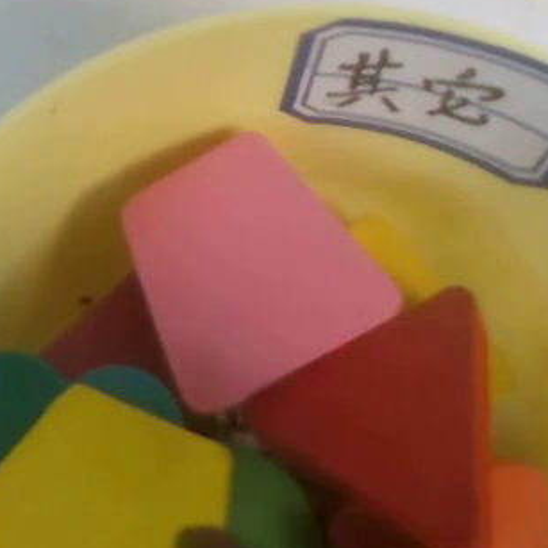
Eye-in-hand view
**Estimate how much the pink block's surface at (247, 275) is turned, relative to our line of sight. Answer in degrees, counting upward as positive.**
7

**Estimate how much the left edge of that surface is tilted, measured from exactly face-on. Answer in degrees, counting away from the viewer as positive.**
-7

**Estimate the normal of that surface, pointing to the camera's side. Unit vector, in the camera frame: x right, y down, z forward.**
[0.15, -0.12, -0.98]

